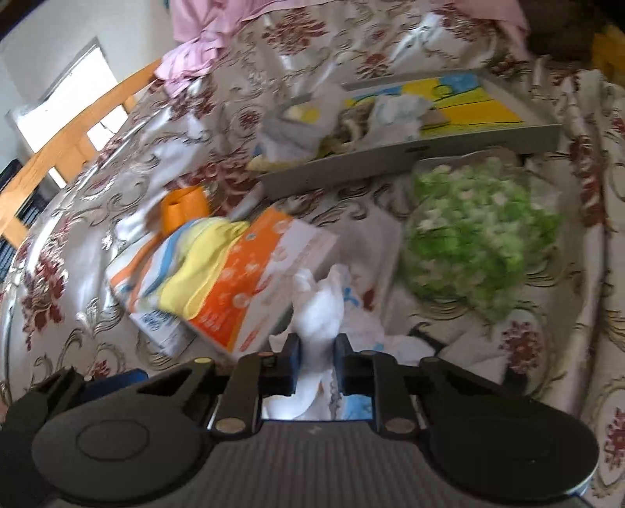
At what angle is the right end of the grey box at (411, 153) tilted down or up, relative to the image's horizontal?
12° up
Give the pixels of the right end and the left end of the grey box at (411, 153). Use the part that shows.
(560, 132) and (263, 193)
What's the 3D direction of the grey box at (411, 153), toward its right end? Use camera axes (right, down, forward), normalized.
(0.92, -0.20, -0.34)
